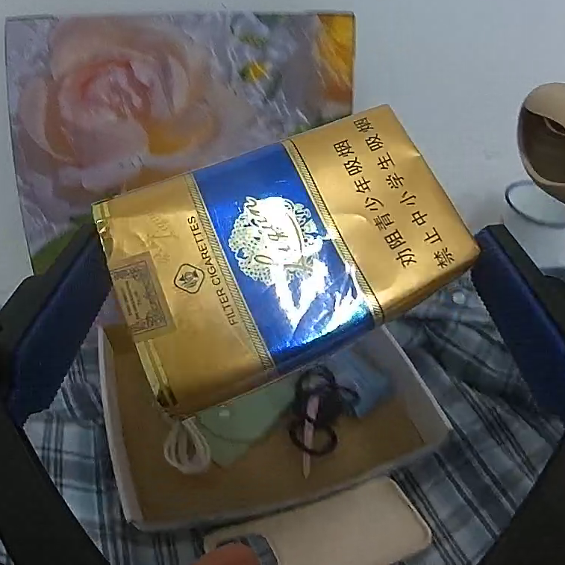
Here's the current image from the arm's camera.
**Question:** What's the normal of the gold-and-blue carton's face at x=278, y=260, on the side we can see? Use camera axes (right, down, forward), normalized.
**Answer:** [0.07, -0.18, -0.98]

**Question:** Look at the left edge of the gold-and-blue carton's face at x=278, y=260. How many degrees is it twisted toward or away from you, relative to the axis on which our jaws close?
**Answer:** 5° toward me

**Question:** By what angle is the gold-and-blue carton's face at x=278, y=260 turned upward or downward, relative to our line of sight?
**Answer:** 13° upward

